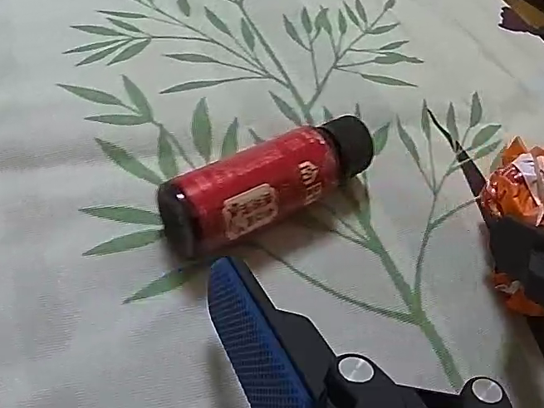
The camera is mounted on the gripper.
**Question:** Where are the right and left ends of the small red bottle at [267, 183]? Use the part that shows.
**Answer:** [368, 131] and [163, 231]

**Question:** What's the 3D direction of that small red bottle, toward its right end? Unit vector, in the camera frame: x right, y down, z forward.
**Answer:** [0.79, -0.38, 0.49]

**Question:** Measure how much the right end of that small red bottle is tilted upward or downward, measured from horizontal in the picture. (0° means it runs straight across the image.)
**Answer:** 26 degrees up

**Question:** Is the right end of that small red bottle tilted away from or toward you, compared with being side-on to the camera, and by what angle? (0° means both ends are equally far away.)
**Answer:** 32 degrees away

